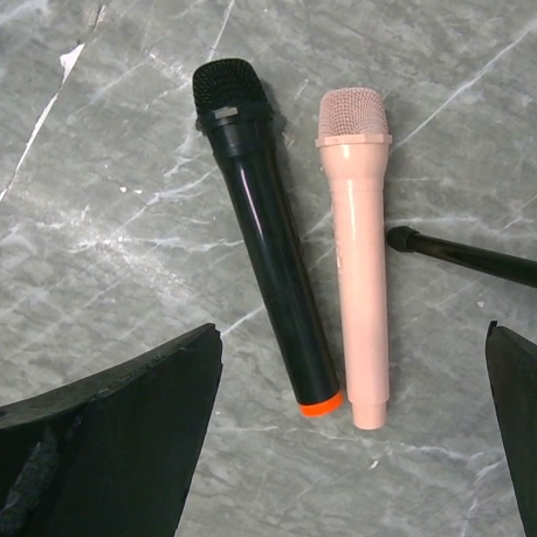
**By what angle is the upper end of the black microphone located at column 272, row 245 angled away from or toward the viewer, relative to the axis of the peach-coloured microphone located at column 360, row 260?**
away by 3°

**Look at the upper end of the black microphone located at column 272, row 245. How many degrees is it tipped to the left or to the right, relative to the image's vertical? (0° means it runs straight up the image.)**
left by 17°

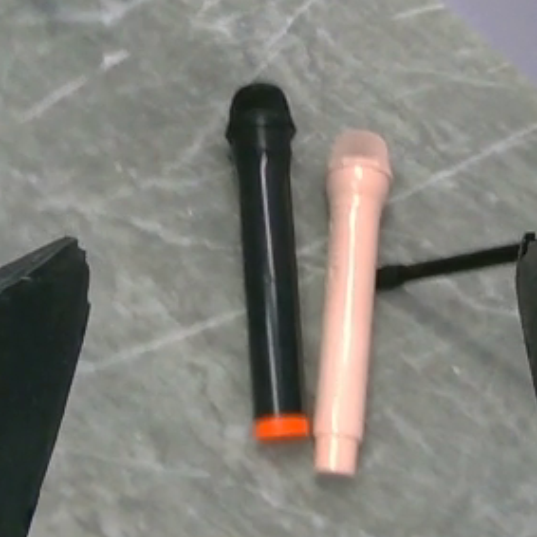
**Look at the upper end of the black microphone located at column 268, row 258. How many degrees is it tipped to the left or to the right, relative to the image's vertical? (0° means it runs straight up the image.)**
left by 5°

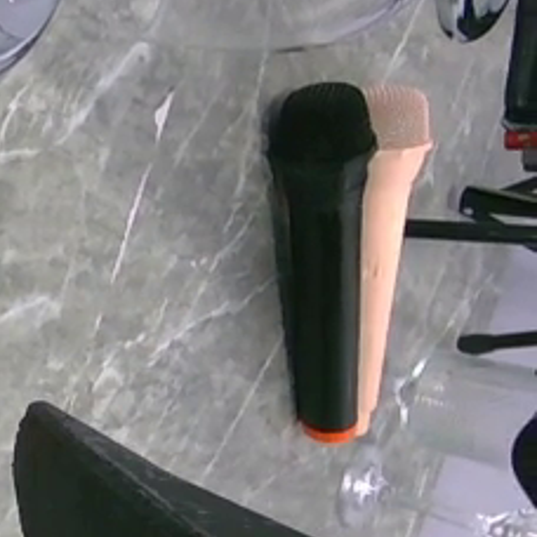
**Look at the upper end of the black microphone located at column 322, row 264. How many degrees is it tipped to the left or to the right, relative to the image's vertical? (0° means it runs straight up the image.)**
0°

